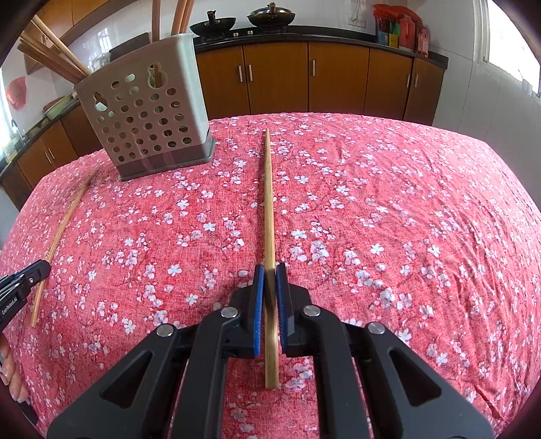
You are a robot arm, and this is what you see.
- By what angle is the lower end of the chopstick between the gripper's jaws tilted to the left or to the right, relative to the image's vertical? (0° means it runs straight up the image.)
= 1 degree to the right
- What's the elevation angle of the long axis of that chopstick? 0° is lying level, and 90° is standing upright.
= 1 degree
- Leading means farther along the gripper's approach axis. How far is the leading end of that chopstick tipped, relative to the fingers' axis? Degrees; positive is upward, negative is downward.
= 36
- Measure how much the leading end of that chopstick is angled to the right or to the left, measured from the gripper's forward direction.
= 1 degree to the left
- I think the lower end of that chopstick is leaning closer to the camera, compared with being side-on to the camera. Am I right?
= yep
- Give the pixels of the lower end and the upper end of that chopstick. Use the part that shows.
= column 272, row 388 and column 267, row 128
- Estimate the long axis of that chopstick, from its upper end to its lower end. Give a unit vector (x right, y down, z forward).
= [0.02, 0.78, -0.63]
